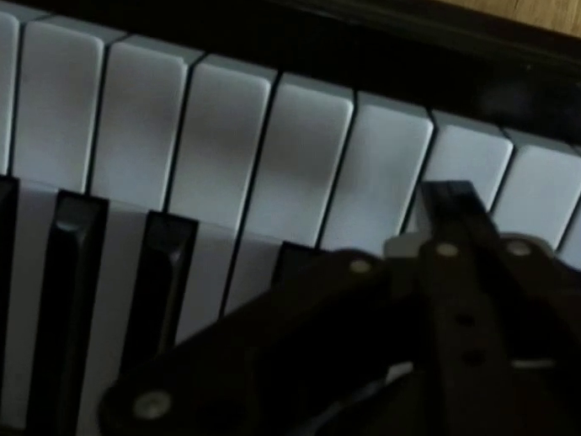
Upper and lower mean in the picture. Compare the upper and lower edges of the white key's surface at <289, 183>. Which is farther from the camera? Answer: the lower edge
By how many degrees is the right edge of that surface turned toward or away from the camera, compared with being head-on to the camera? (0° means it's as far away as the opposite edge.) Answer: 5 degrees toward the camera
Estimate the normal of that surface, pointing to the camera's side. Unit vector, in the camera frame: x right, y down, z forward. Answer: [-0.08, 0.42, -0.90]
